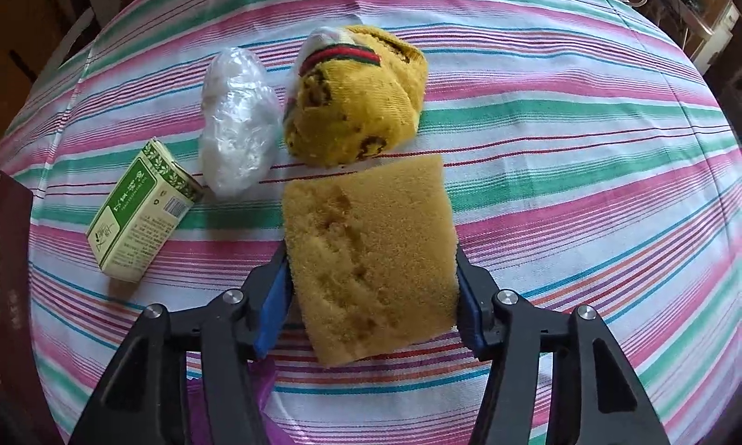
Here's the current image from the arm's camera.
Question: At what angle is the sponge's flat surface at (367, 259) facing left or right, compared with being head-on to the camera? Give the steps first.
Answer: Normal (right, down, forward): x=-0.09, y=-0.10, z=-0.99
Result: Left by 6°

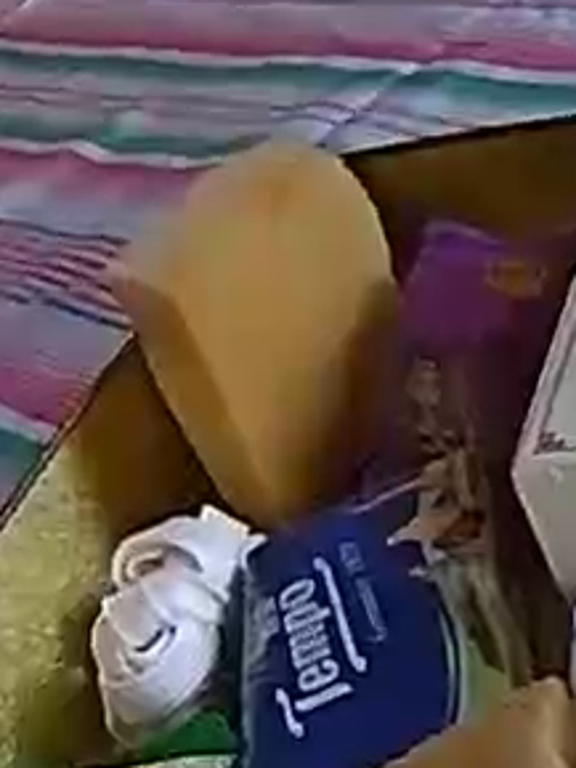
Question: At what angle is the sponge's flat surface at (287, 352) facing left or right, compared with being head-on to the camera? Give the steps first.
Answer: Normal (right, down, forward): x=0.49, y=0.07, z=-0.87
Result: Right by 29°

